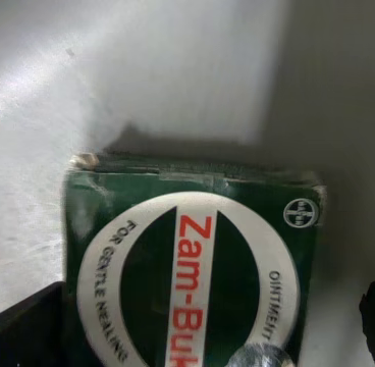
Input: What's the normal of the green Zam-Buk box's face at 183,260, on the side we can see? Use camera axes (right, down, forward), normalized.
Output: (-0.05, 0.10, -0.99)
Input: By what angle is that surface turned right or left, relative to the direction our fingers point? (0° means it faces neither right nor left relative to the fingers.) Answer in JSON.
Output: {"direction": "right", "degrees": 2}
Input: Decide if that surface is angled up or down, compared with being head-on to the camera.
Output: Down
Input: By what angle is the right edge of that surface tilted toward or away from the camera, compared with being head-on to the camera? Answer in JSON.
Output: {"direction": "toward", "degrees": 3}
